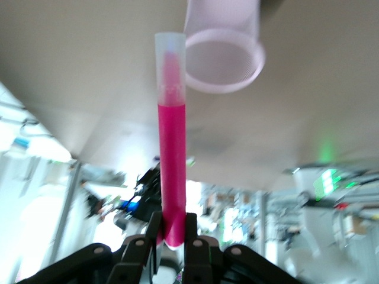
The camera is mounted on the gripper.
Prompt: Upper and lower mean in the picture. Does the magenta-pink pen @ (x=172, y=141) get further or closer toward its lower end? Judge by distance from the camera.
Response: Further

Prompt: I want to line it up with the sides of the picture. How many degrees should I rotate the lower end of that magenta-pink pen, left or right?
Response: Turn it left by 1°

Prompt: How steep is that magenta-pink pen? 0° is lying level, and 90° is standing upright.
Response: 50°

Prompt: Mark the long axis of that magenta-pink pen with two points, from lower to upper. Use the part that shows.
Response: (x=174, y=248) and (x=171, y=32)

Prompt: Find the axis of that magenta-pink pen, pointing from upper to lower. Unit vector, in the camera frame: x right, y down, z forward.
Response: [-0.01, 0.94, 0.33]

